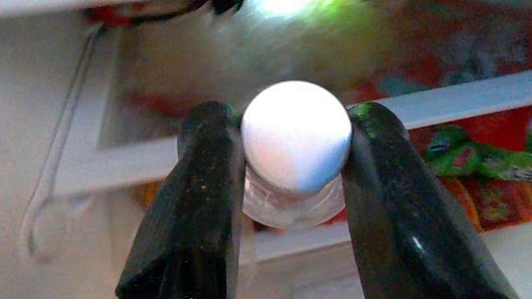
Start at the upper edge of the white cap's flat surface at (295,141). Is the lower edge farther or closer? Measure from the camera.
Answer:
Closer.
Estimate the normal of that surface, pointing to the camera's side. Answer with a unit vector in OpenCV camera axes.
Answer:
(-0.07, -0.17, -0.98)
